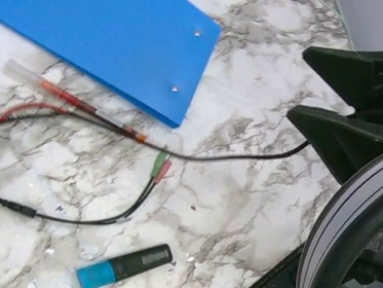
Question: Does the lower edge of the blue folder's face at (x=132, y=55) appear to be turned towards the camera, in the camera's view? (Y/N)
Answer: Y

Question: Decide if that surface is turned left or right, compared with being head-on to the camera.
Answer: Right.

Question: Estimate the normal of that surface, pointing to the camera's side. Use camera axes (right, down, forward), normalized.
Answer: (0.37, -0.26, -0.89)

